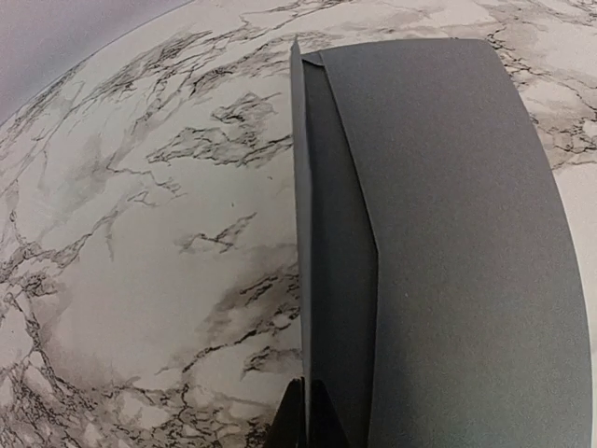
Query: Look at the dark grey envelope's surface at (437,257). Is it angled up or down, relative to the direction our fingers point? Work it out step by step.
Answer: Normal (right, down, forward): x=-0.23, y=-0.32, z=-0.92
Fingers: x=0.02, y=-0.40, z=0.92
Result: Up
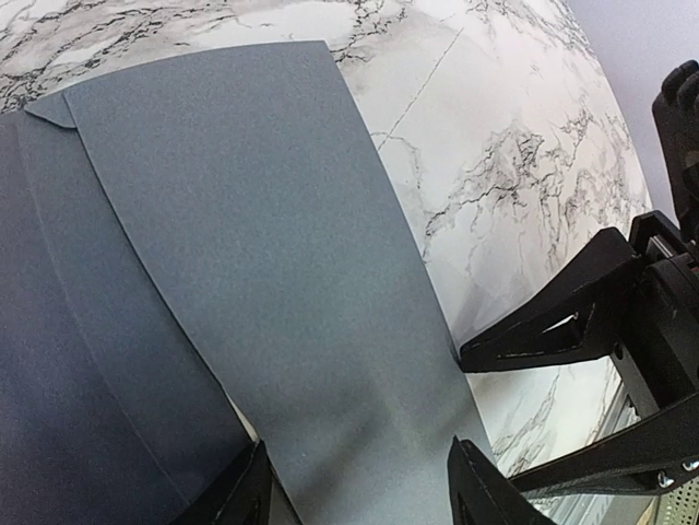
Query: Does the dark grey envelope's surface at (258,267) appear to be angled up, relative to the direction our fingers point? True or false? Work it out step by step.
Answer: Normal (right, down, forward): x=0.52, y=-0.14, z=-0.84
Fingers: x=0.02, y=-0.40, z=0.92
Result: True
